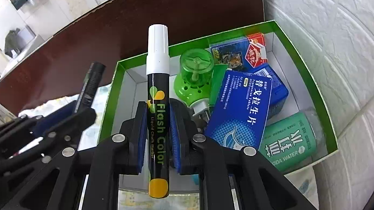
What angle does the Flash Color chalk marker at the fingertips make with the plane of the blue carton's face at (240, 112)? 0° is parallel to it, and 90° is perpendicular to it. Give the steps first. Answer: Ends: upper (157, 24); lower (160, 198)
Axis, lower to upper (right, down, forward): x=-0.05, y=-1.00, z=0.05
Other normal: x=-0.19, y=-0.42, z=-0.89
Result: 23 deg
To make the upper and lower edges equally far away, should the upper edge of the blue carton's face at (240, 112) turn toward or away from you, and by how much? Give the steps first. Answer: Normal (right, down, forward): x=-0.19, y=-0.42, z=-0.89
Result: turn it 22 deg toward me
